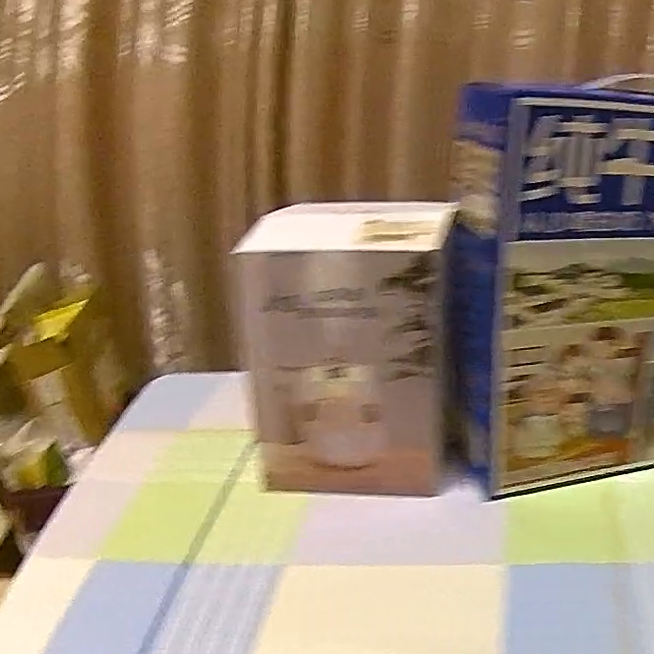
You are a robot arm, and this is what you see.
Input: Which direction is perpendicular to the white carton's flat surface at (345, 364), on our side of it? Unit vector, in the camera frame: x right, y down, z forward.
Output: x=-0.25, y=0.36, z=-0.90
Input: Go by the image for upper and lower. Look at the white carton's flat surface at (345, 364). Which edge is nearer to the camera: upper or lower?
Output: upper
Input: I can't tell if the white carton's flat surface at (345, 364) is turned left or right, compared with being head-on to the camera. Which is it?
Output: left
